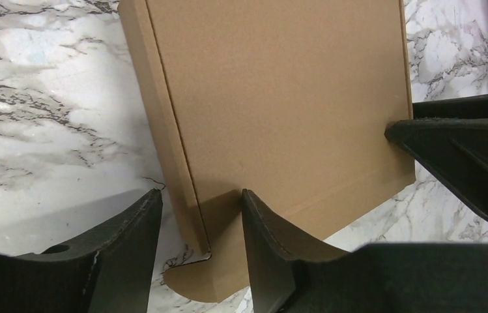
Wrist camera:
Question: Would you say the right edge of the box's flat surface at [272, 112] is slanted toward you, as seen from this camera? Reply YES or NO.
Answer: NO

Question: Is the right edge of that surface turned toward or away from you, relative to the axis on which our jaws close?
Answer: Away.

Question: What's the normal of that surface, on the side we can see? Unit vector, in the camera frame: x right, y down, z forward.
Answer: x=0.56, y=0.06, z=-0.83

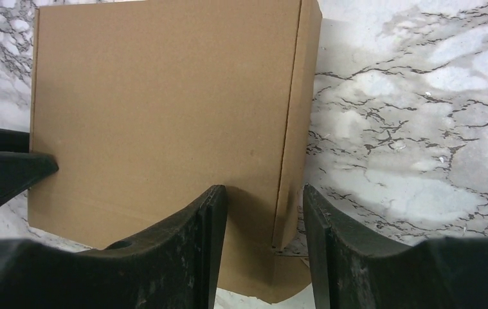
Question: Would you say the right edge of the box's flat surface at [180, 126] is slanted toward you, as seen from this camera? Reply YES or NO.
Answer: YES

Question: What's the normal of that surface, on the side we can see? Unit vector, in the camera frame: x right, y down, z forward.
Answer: x=-0.42, y=0.04, z=-0.91

